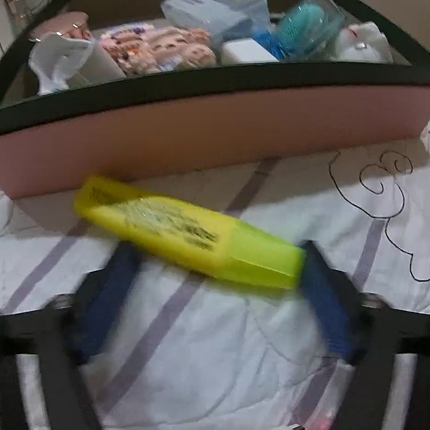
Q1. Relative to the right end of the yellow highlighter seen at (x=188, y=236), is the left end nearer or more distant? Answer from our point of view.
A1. more distant

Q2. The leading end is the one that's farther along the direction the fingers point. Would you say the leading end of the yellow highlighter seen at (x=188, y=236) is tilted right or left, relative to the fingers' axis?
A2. left

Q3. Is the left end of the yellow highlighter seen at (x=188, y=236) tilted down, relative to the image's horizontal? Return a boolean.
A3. false

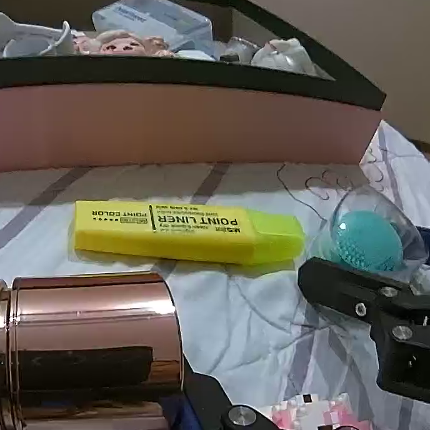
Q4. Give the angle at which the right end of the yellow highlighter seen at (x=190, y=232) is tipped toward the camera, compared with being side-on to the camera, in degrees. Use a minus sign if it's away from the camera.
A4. -18

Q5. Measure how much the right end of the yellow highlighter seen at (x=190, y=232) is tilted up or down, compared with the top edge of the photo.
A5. down by 5 deg

